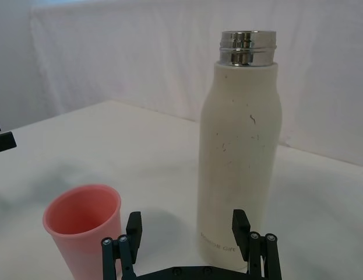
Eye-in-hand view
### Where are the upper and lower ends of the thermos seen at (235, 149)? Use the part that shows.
(258, 30) and (211, 265)

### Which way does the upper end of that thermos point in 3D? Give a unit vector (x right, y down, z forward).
x=0.08, y=-0.91, z=-0.40

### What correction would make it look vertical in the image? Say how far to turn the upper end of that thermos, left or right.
turn it 11 deg left

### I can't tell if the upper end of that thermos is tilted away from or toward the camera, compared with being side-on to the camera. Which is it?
toward

